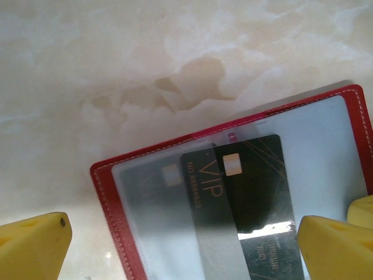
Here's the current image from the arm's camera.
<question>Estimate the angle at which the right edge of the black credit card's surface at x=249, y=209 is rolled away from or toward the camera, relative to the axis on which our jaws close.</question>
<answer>2 degrees away.</answer>
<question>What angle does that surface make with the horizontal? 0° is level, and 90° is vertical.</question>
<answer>1 degree.</answer>
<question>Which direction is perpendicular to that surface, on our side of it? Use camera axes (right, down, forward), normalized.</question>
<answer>[0.05, 0.05, -1.00]</answer>
